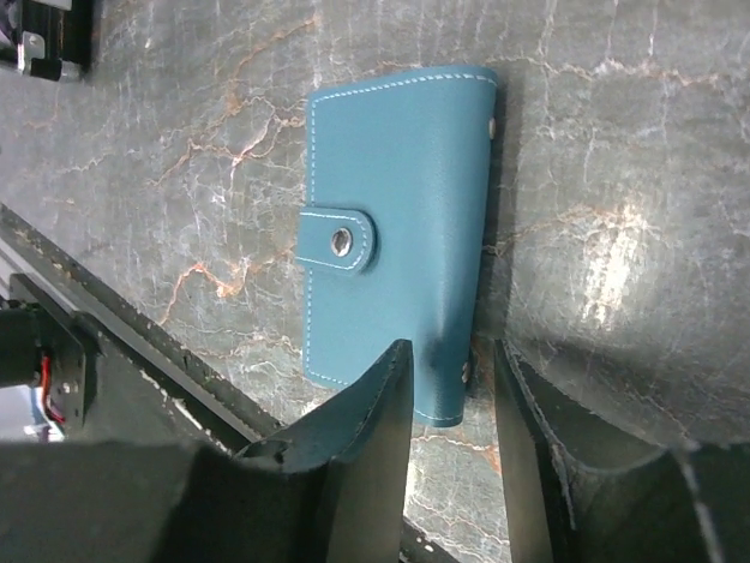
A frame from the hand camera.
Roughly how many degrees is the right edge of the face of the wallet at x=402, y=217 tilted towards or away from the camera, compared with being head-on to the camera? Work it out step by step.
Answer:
Normal (right, down, forward): (-0.73, 0.06, -0.68)
Result: 44° towards.
